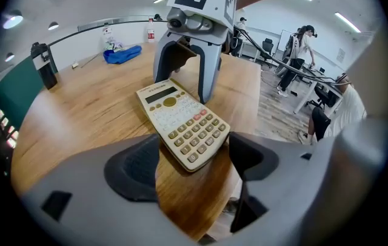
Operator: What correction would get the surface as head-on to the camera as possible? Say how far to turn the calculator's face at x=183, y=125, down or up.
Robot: turn it 28° down
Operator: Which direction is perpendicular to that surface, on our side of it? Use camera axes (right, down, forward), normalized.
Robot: x=0.06, y=-0.49, z=-0.87
